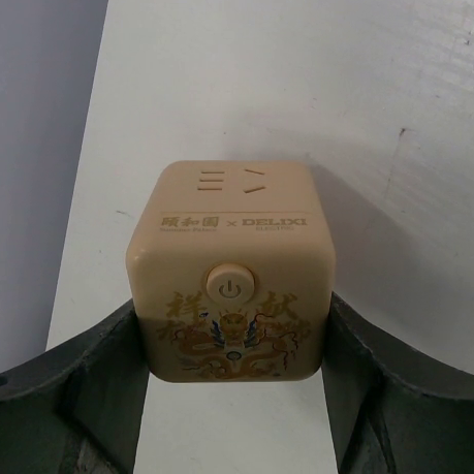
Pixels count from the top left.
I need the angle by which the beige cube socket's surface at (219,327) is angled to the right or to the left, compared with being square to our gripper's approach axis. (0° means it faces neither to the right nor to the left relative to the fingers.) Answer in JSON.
{"direction": "none", "degrees": 0}

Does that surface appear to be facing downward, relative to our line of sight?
yep

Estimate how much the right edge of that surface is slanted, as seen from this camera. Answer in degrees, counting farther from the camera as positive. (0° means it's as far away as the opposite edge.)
-5

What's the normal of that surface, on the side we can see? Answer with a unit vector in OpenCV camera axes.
(-0.03, 0.47, -0.88)

